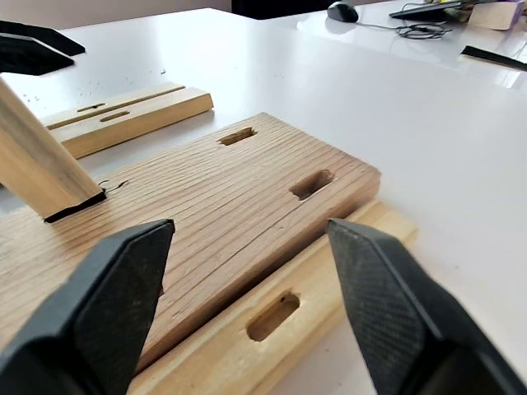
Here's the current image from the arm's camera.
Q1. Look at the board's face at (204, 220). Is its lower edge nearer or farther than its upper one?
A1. Nearer

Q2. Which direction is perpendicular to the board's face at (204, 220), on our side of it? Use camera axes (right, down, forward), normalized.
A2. (0.00, -0.72, -0.69)

